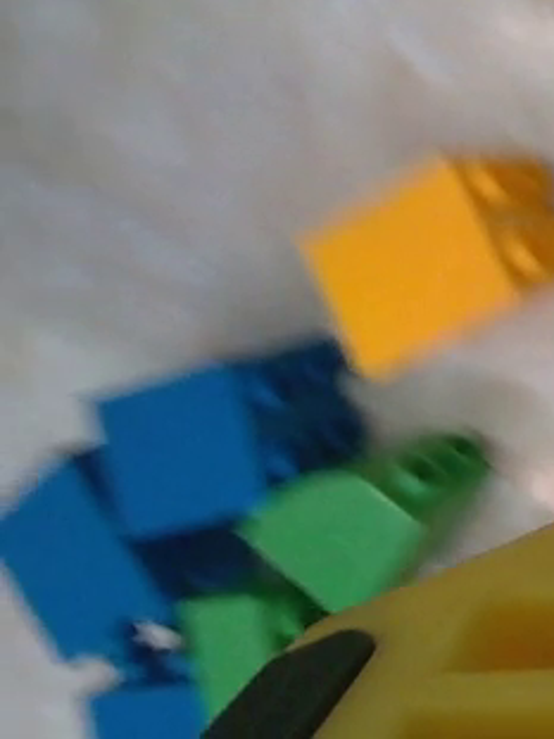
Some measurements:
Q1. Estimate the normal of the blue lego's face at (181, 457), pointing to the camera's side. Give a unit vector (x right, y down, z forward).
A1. x=-0.64, y=0.22, z=-0.74

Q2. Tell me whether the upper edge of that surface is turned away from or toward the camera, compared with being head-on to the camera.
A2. Toward

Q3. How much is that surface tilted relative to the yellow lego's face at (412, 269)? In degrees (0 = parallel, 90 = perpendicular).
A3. 1 degree

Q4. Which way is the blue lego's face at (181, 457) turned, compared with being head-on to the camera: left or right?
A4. Left

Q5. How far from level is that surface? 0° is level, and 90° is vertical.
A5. 1 degree

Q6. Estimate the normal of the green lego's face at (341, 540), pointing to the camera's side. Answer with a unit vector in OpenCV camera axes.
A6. x=-0.64, y=0.18, z=-0.75

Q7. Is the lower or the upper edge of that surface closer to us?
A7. Upper

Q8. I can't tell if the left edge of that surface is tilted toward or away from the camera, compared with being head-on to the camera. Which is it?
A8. Away

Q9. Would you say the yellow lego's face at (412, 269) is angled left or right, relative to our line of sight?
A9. Left

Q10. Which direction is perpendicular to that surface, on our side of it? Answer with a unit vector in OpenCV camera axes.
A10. x=-0.65, y=0.19, z=-0.74

